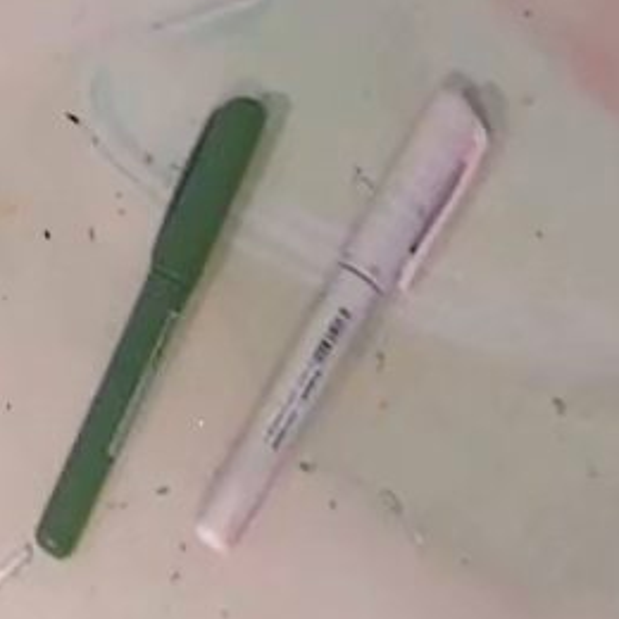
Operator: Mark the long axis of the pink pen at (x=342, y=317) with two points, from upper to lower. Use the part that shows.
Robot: (x=480, y=93) and (x=202, y=545)
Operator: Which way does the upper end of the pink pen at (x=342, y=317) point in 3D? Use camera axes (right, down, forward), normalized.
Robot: (0.56, -0.81, 0.20)
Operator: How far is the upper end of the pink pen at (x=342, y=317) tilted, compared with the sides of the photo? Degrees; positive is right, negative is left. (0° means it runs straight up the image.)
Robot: 32
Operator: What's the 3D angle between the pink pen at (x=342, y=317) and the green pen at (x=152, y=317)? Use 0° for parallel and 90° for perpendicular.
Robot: 9°.
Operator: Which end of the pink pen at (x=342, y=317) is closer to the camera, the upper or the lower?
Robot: Lower.
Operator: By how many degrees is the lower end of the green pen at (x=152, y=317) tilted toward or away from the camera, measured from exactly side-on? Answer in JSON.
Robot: {"direction": "toward", "degrees": 11}
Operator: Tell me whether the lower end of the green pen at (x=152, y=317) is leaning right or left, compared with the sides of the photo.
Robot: Left.
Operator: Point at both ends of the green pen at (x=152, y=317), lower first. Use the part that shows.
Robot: (x=50, y=553) and (x=249, y=92)
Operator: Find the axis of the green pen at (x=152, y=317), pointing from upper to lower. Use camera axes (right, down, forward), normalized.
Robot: (-0.42, 0.87, -0.23)
